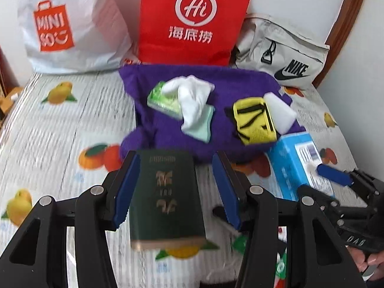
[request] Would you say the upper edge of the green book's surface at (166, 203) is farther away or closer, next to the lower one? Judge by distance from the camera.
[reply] Farther away
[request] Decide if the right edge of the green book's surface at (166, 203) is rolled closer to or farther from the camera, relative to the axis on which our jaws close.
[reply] Farther
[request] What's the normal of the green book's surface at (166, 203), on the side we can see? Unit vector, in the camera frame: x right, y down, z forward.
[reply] [0.23, -0.50, -0.84]
